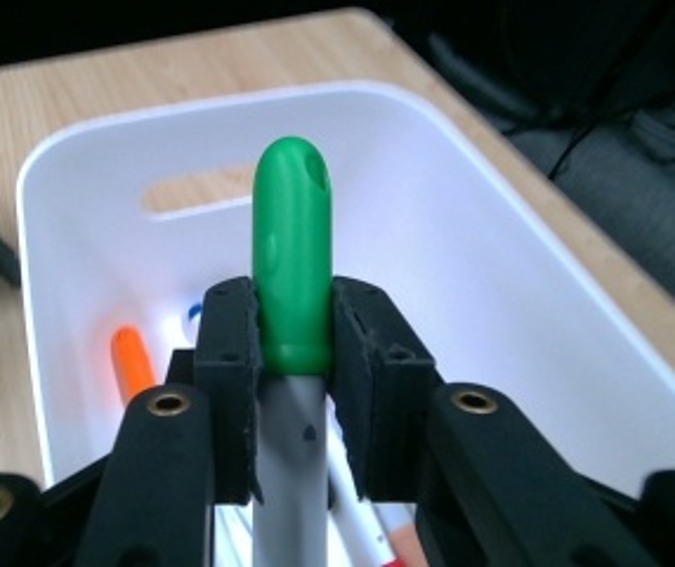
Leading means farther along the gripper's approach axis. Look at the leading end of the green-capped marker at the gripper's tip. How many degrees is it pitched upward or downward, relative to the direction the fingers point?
Up by 57 degrees

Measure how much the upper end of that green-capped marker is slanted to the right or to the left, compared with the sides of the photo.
0 degrees

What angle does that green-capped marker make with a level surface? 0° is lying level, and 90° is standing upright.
20 degrees

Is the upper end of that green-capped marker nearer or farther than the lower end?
Farther

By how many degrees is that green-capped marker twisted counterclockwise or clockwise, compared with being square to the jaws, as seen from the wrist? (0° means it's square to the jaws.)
CW by 1 degree

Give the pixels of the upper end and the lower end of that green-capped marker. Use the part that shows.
(x=293, y=137) and (x=293, y=374)

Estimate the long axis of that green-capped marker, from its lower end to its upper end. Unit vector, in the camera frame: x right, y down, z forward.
x=-0.02, y=-0.97, z=0.25

